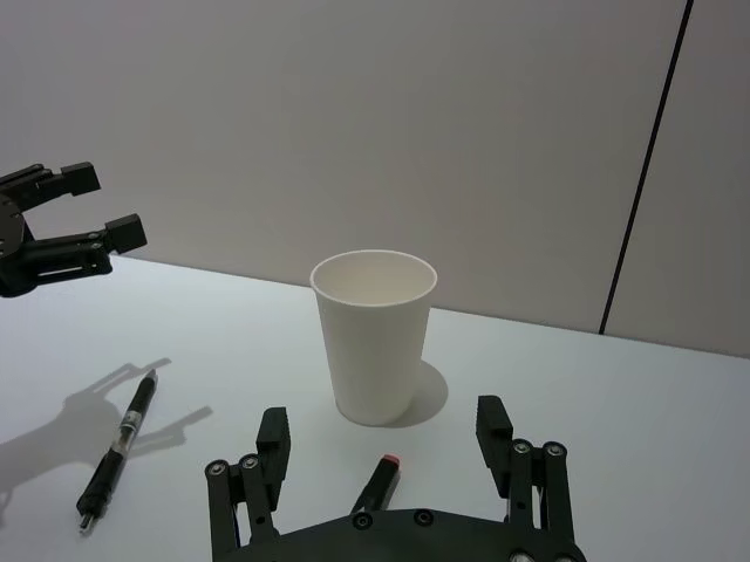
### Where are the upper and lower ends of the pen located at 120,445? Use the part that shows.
155,371 and 79,531

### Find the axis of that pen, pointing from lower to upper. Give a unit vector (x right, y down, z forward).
(-0.13, -0.44, 0.89)

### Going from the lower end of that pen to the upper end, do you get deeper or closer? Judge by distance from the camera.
Deeper.

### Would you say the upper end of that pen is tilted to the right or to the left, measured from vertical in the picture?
Right.

